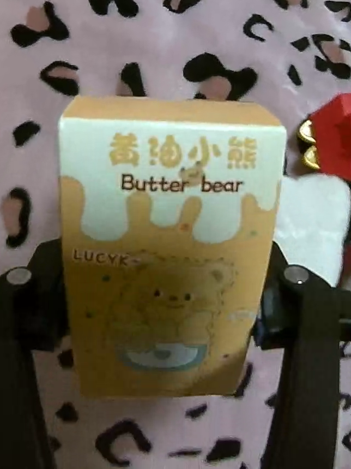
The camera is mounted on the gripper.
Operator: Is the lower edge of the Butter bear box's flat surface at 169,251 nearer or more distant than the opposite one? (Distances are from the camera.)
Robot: more distant
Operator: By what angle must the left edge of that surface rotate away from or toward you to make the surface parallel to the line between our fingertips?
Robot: turn it away from me by 1 degree
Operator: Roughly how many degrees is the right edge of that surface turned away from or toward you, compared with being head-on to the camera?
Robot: away by 4 degrees
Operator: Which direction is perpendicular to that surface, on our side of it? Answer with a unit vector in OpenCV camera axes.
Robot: [0.07, 0.40, -0.91]
